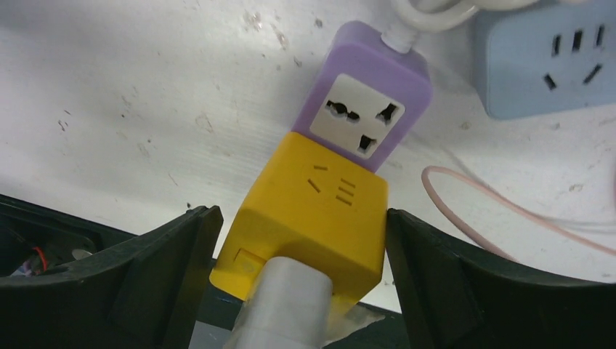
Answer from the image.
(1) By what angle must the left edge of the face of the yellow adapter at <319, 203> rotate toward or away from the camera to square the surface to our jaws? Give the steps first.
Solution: Normal (right, down, forward): x=0.39, y=-0.64, z=-0.66
Line between the fingertips: x=1.00, y=0.00, z=0.01
Result: Turn it away from the camera by 22°
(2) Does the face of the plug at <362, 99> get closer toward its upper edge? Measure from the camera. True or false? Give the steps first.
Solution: Normal (right, down, forward): x=-0.18, y=0.57, z=-0.80
Result: True
